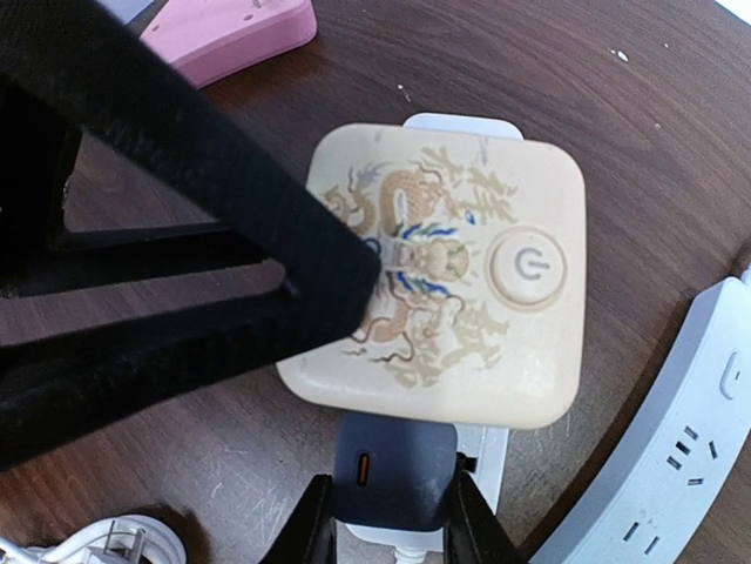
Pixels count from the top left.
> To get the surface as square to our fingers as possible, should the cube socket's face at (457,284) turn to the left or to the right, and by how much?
turn it 6 degrees right
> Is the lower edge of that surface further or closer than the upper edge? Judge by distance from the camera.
closer
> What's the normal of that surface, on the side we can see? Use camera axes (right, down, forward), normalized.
[-0.12, -0.20, -0.97]
